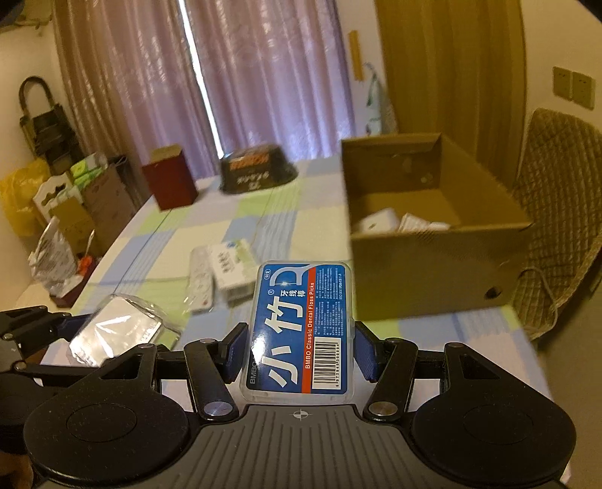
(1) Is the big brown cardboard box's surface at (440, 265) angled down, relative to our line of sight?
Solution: yes
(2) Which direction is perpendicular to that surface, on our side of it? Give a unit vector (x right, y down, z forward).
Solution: [-0.10, 0.60, -0.79]
